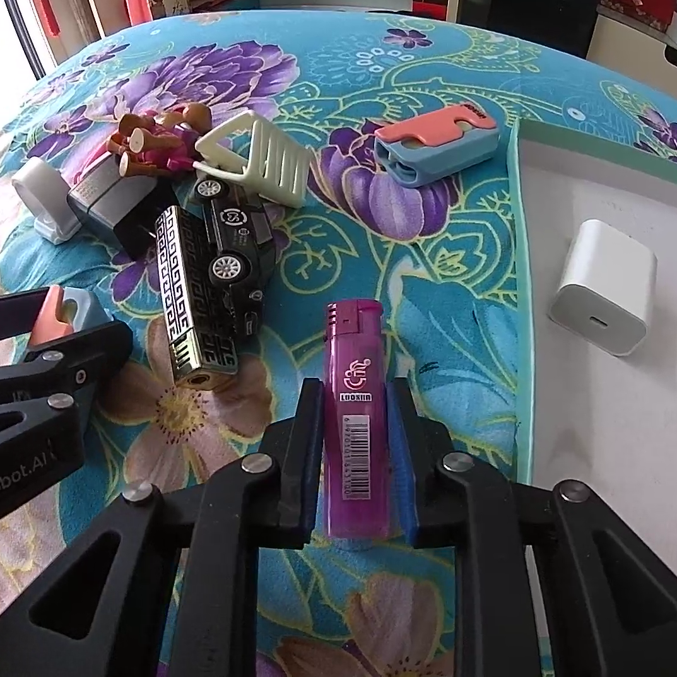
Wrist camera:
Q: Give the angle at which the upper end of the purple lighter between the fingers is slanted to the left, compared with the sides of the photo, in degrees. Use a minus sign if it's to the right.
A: 1
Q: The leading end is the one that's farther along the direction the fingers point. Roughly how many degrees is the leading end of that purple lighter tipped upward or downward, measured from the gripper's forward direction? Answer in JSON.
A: {"direction": "up", "degrees": 44}
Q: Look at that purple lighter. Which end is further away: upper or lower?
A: The upper end
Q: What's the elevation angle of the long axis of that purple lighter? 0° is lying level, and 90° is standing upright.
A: 0 degrees
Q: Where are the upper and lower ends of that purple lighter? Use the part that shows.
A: column 354, row 299 and column 358, row 539
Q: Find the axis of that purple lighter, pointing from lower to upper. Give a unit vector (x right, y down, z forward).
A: (0.00, -0.91, 0.40)
